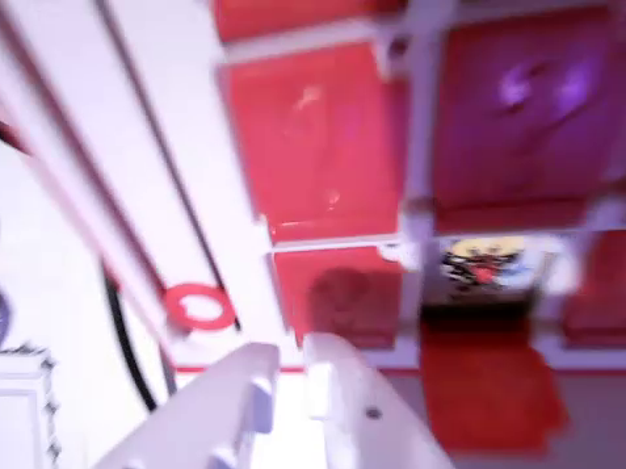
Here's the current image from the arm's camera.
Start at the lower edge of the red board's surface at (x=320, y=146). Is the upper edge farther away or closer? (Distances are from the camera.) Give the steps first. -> Normal (right, down, forward): (-0.02, 0.69, -0.72)
Result: closer
